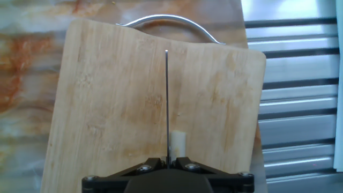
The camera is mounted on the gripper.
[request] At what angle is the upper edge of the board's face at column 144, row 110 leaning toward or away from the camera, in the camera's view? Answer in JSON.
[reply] {"direction": "toward", "degrees": 5}
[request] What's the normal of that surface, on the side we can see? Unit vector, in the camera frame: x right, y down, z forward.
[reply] (0.09, 0.02, -1.00)
